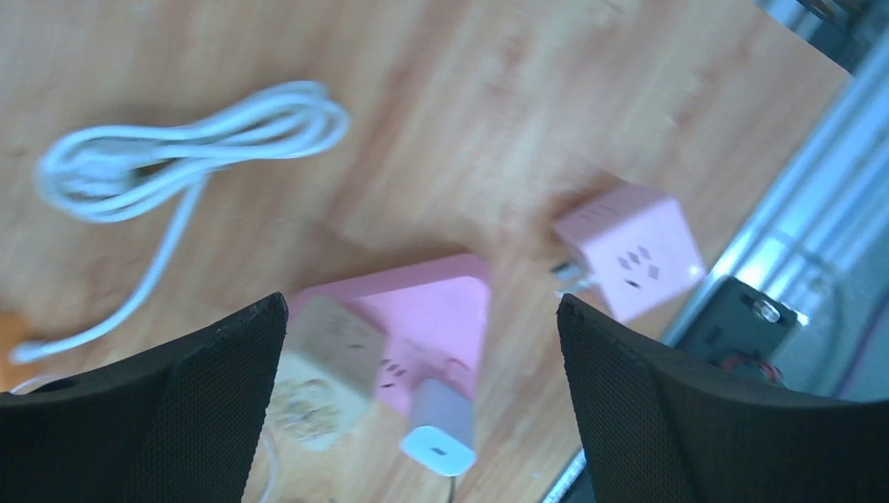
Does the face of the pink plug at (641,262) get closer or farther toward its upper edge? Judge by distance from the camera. closer
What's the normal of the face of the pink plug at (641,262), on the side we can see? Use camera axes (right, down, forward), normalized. (0.07, 0.29, -0.95)
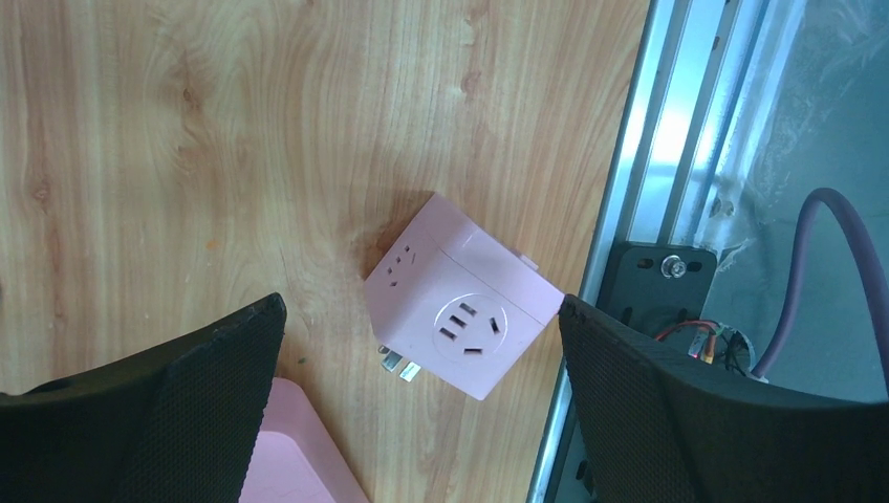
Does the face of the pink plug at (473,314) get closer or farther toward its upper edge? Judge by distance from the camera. closer
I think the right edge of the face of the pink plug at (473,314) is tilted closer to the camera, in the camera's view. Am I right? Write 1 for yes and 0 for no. 0
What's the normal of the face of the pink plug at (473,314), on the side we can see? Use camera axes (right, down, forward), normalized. (0.25, 0.32, -0.91)
